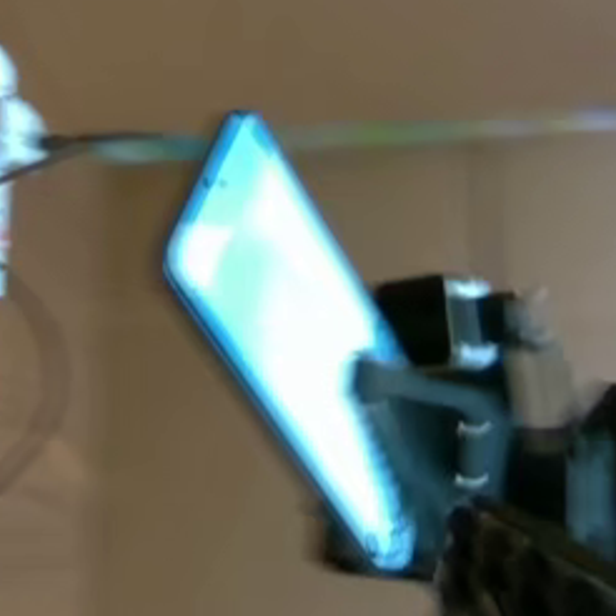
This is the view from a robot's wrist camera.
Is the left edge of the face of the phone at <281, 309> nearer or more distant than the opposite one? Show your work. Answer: Normal (right, down, forward): (0.88, -0.08, -0.47)
Result: nearer
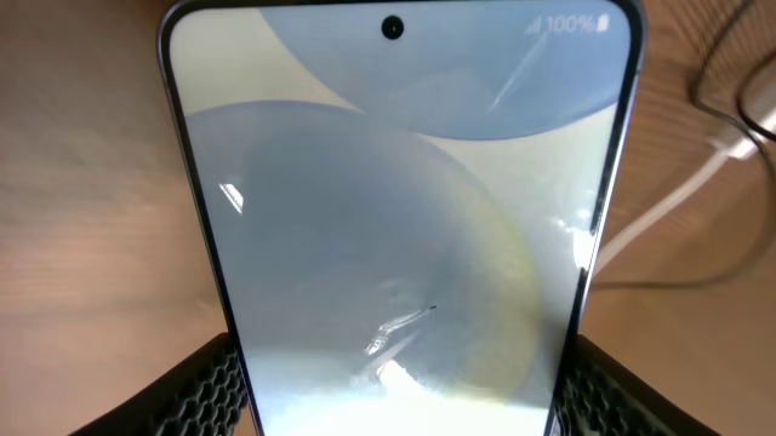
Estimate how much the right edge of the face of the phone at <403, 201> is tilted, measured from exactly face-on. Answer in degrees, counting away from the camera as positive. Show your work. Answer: Normal (right, down, forward): (-0.06, 0.41, -0.91)
Result: -1
